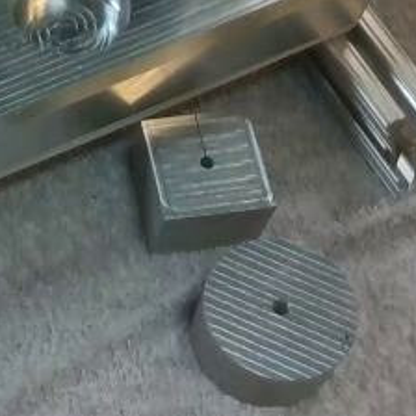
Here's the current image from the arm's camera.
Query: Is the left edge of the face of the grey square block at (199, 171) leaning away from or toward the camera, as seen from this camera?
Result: toward
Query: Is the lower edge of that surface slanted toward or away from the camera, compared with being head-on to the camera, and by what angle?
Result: 28° toward
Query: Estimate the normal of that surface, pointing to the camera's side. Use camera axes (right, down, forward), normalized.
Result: x=0.15, y=-0.44, z=-0.88
